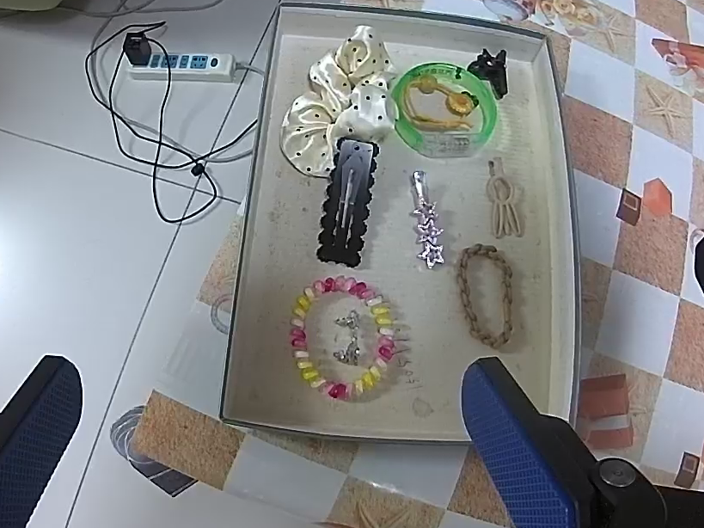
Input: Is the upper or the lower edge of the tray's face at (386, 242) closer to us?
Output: the lower edge
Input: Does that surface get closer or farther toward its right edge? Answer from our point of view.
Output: farther
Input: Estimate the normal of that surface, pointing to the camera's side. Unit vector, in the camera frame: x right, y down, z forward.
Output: [0.08, -0.26, -0.96]
